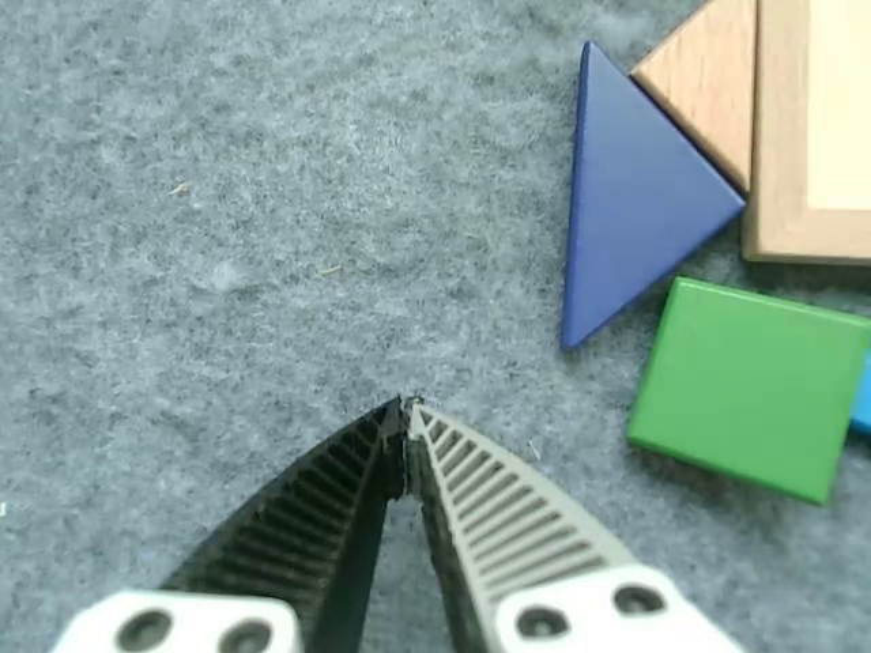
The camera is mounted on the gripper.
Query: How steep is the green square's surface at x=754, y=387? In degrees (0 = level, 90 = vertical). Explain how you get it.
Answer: Normal (right, down, forward): [-0.35, -0.19, -0.92]
Up: [-0.09, -0.07, -0.99]
Result: 17 deg
